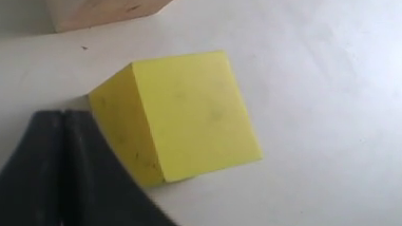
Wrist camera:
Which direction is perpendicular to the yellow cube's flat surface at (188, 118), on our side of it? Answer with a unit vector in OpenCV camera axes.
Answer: (0.55, -0.25, -0.80)
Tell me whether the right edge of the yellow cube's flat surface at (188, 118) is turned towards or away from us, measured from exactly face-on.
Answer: away from us
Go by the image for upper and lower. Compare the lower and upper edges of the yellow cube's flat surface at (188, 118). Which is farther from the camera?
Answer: the upper edge
